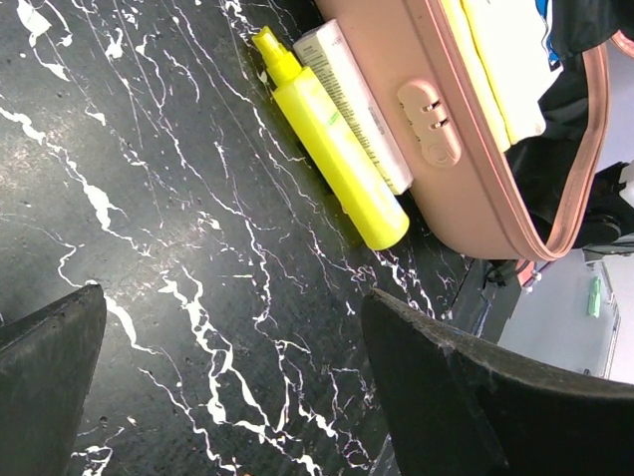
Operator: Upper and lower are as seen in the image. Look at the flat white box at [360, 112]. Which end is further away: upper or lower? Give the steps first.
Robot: Ends: upper [314, 28]; lower [404, 192]
Axis, lower to upper (right, down, forward): [-0.50, -0.75, -0.43]
Result: the lower end
